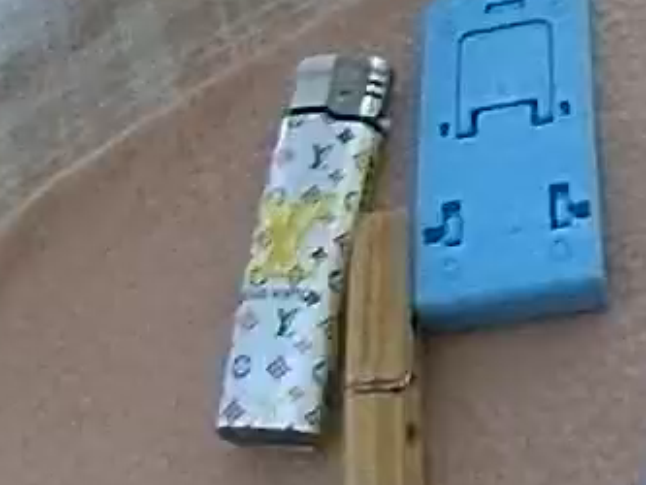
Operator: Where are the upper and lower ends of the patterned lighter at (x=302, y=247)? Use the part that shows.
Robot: (x=350, y=48) and (x=266, y=447)
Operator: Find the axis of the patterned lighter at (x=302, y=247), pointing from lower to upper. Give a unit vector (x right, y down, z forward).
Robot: x=0.19, y=-0.89, z=0.42
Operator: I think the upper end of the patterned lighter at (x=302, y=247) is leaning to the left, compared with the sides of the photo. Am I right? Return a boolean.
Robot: False
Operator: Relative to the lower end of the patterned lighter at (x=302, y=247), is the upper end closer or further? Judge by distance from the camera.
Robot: Further.
